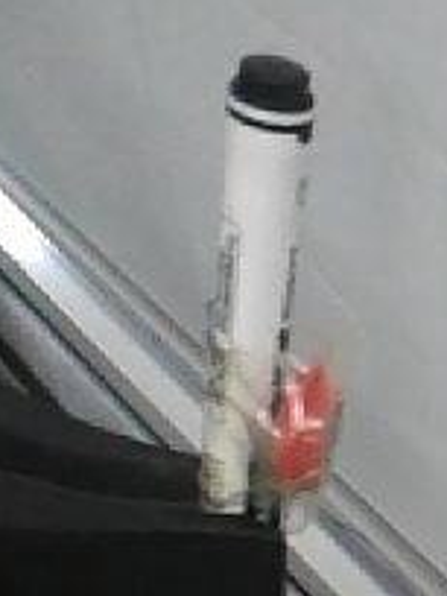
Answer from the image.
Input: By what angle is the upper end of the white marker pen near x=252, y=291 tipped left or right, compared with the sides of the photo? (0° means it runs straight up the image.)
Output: 8° right
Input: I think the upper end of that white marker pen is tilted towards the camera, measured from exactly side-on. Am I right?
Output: Yes
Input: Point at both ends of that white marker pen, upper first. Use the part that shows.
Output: x=285, y=58 and x=220, y=512
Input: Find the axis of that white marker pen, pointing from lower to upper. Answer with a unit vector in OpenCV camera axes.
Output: (0.15, -0.92, -0.37)
